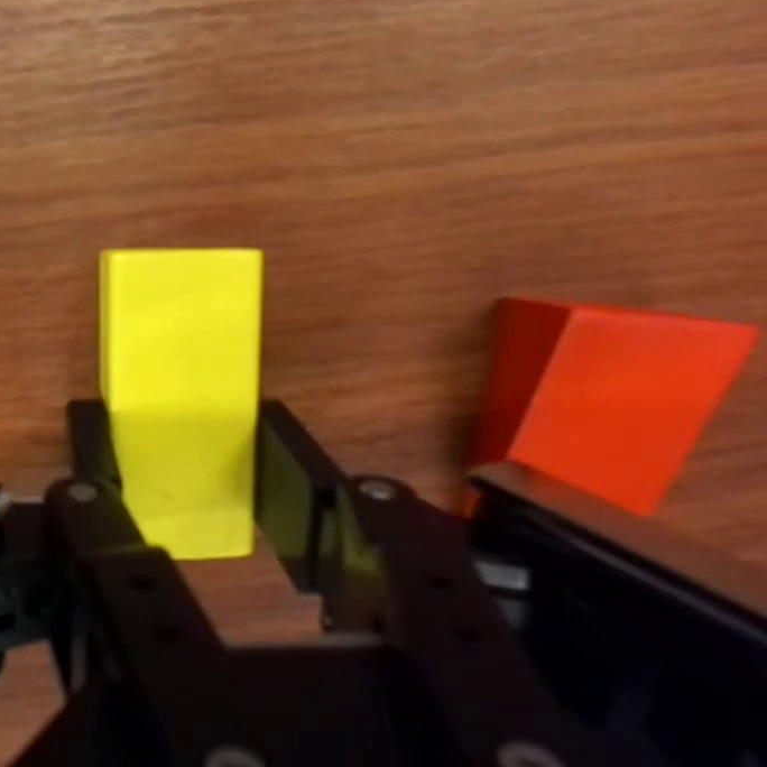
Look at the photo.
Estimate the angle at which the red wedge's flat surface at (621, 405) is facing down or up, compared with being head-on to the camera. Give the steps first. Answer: Normal (right, down, forward): [0.14, 0.44, -0.89]
Result: down by 29°
